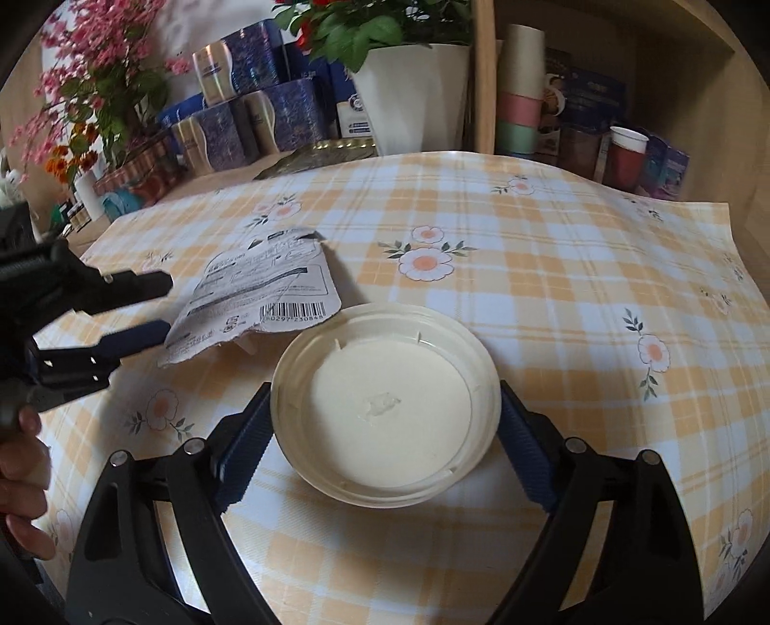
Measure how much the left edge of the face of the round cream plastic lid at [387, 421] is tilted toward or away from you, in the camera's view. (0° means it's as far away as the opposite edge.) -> away by 3 degrees
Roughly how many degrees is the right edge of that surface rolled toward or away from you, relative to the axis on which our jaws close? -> toward by 4 degrees
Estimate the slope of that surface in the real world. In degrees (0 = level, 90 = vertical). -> 2 degrees
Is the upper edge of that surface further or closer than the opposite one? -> further
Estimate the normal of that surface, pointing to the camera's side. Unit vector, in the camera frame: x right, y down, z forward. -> [-0.06, -0.69, -0.72]
